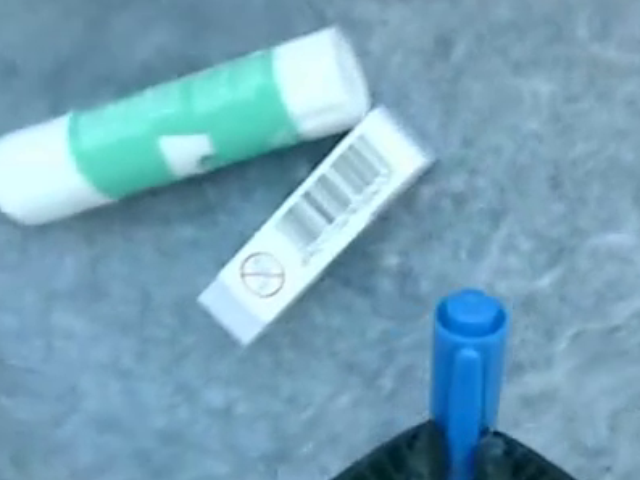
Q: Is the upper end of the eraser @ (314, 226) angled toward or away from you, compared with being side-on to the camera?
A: Toward.
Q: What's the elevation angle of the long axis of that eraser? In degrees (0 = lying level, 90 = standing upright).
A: 0 degrees.
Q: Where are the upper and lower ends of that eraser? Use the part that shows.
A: (404, 128) and (220, 327)
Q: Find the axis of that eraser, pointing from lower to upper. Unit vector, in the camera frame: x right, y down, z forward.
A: [0.63, -0.69, -0.36]
